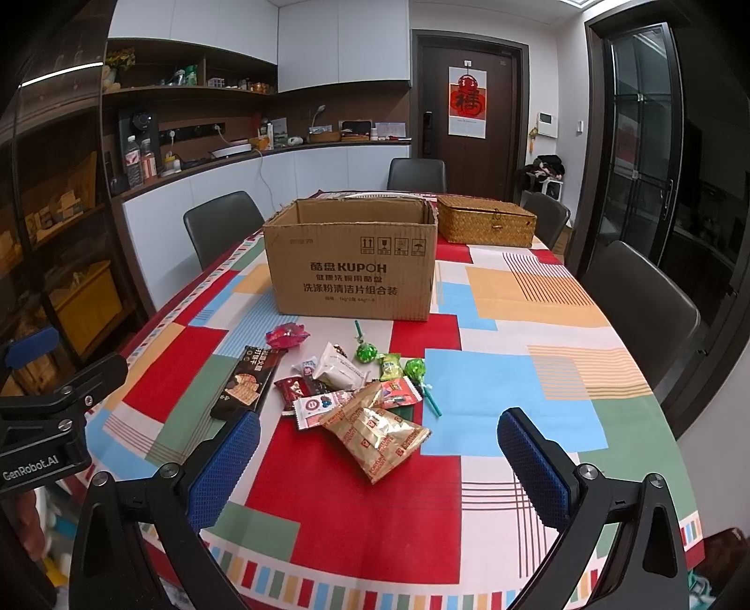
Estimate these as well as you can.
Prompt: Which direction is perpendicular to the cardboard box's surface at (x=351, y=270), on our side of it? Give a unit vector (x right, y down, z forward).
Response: [-0.11, 0.58, -0.81]

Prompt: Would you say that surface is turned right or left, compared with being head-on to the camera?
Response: Left.

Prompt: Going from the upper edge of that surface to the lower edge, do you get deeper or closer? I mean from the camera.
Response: Deeper.

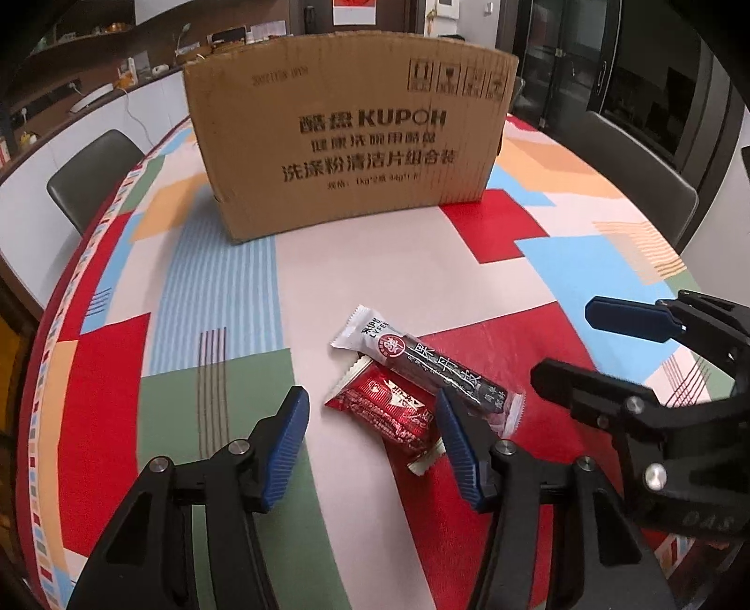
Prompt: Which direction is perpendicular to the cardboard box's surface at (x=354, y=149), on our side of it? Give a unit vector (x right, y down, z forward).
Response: [0.30, 0.79, -0.54]

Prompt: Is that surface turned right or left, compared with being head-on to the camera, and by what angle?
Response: 16° right.

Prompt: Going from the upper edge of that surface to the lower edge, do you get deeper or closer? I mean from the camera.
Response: Deeper.

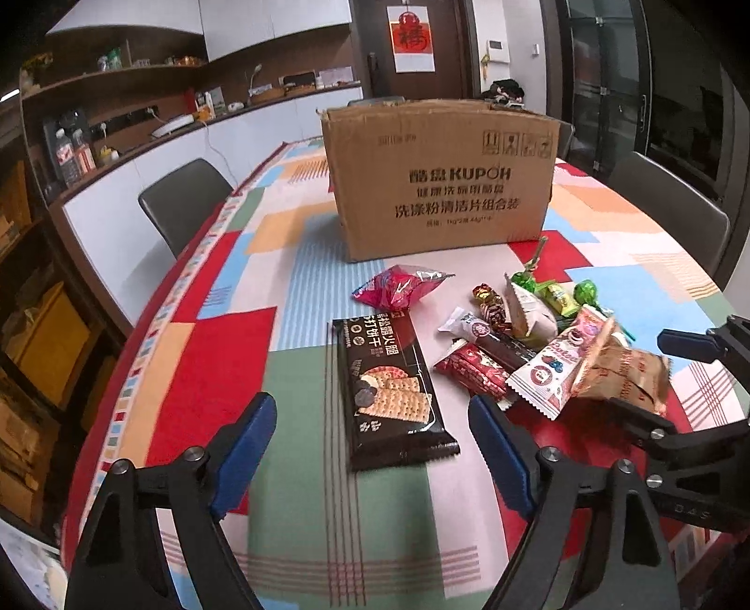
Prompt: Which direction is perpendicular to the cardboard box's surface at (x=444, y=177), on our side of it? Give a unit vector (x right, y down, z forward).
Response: [0.12, 0.70, -0.71]

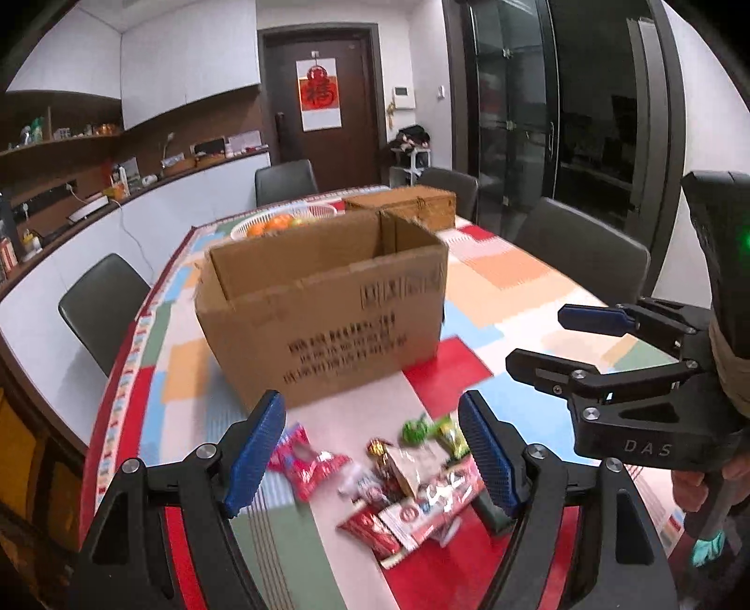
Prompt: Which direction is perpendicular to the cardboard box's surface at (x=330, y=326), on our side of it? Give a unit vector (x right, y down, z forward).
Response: [0.40, 0.53, -0.75]

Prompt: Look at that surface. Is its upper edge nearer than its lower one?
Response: Yes.

